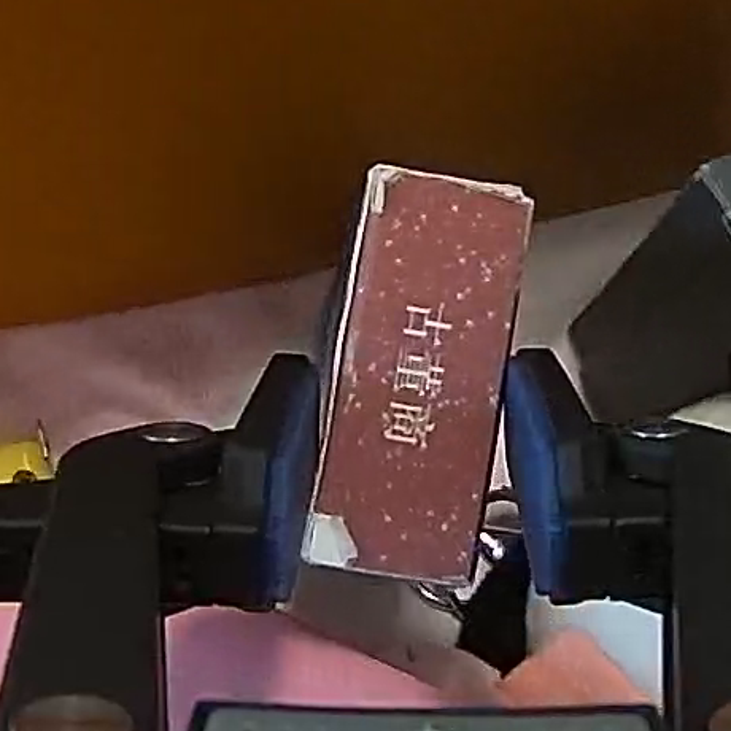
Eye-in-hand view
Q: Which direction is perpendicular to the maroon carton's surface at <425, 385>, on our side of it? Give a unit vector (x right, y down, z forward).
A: x=0.10, y=-0.23, z=-0.97
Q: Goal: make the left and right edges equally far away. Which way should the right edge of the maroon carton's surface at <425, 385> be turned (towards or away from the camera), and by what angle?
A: turn it 8° towards the camera
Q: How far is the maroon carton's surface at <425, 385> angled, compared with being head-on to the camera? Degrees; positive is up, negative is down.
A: 13
